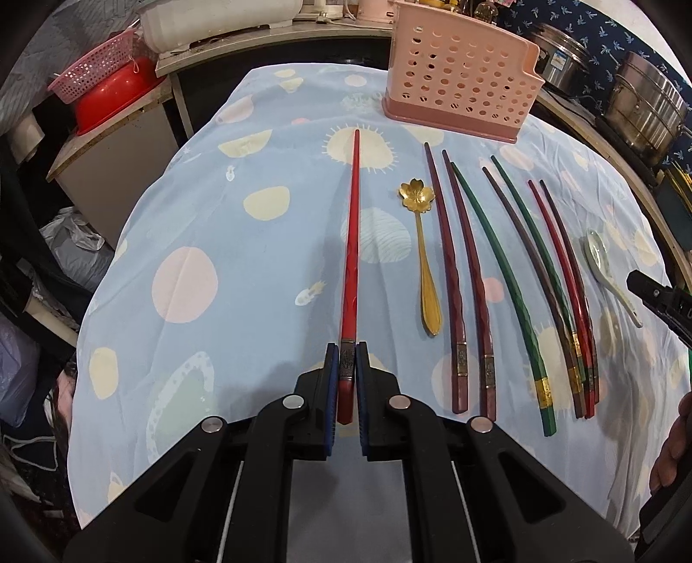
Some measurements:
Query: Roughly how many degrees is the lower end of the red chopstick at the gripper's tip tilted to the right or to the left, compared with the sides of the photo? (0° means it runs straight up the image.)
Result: 2° to the left
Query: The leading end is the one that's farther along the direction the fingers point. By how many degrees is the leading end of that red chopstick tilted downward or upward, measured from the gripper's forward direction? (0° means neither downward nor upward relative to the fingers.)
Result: 41° upward
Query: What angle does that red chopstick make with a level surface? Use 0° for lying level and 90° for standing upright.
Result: 5°
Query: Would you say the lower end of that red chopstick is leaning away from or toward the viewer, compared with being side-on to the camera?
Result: Toward the viewer
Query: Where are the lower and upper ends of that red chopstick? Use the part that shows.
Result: (x=344, y=424) and (x=357, y=129)
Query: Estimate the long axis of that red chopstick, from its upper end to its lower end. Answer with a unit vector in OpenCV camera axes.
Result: [-0.05, 0.83, -0.55]
